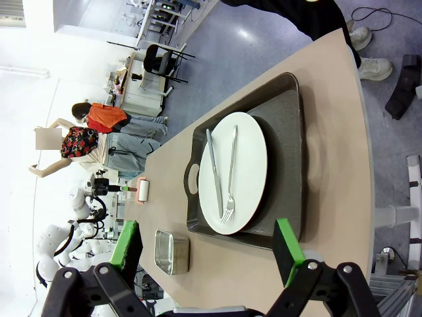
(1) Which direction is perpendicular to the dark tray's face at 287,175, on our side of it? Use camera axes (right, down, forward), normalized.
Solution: [-0.82, -0.19, -0.54]
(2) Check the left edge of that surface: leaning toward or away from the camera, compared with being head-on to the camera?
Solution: away from the camera
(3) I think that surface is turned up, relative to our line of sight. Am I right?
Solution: yes
